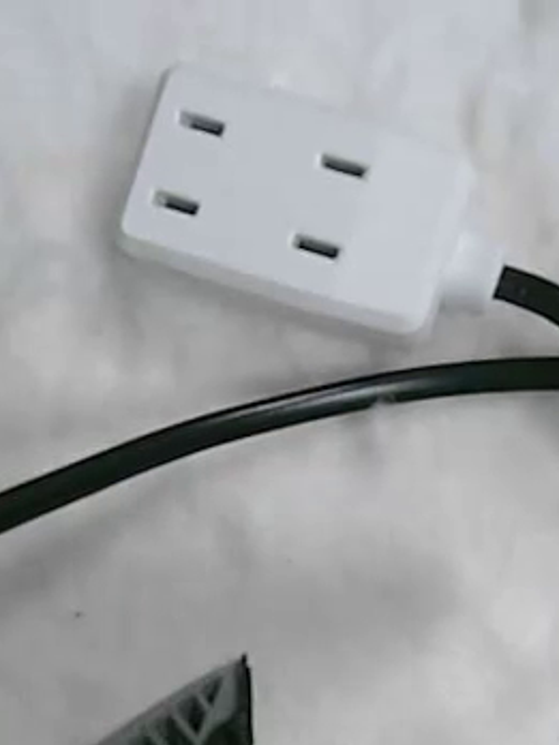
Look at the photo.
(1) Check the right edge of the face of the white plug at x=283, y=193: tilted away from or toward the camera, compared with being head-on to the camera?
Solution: Toward
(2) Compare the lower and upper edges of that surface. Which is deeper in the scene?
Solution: Upper
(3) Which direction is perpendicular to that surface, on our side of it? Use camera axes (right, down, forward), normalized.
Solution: (-0.22, -0.18, -0.96)
